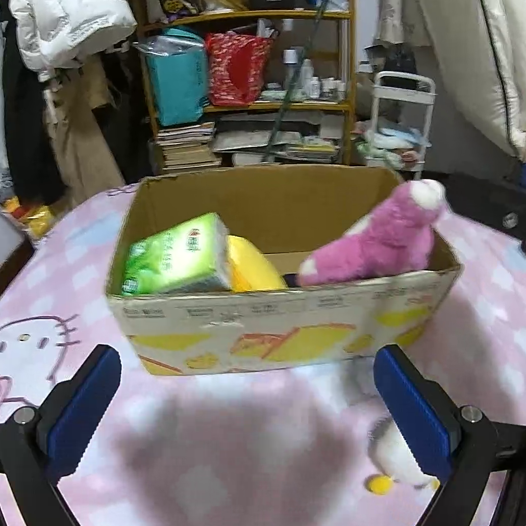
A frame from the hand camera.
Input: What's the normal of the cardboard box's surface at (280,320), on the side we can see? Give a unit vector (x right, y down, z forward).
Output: (0.12, 0.72, -0.68)
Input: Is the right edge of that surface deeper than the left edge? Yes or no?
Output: yes
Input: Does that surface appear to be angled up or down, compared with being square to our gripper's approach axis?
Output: down
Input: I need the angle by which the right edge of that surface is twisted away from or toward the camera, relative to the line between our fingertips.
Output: away by 5 degrees
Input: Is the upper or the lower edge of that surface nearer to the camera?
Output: upper
